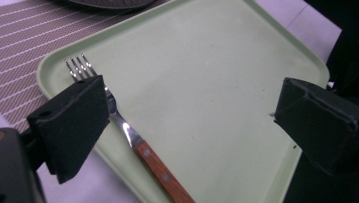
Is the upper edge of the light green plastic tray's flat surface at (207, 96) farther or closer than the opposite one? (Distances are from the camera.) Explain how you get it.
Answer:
Normal (right, down, forward): [0.32, -0.43, -0.84]
Result: farther
